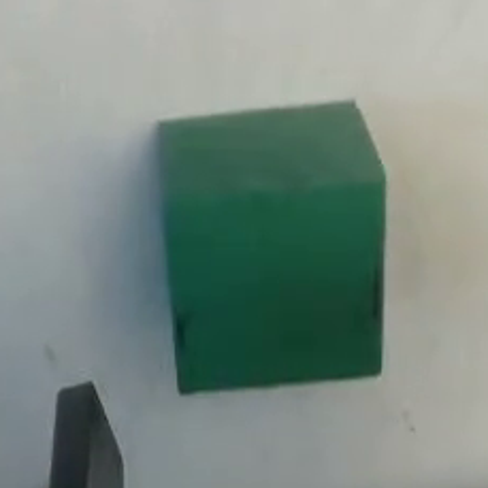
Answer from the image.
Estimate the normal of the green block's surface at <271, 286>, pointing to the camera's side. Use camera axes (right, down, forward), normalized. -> (0.09, 0.41, -0.91)
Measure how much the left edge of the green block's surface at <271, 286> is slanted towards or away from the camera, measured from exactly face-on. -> Towards by 7°
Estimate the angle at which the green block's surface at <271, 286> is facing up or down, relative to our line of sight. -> Down by 26°
